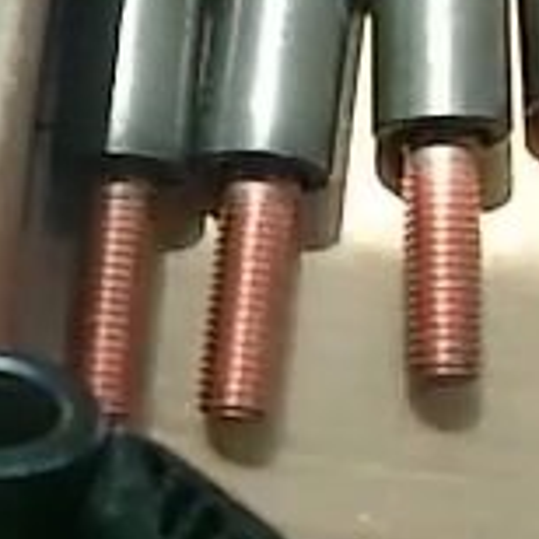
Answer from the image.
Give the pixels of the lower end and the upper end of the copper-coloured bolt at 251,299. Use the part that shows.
236,423 and 266,176
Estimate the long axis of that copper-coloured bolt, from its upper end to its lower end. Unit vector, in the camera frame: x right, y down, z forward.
x=-0.12, y=0.98, z=-0.16
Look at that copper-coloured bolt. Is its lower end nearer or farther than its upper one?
nearer
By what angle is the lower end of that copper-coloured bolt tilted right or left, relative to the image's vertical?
7° left
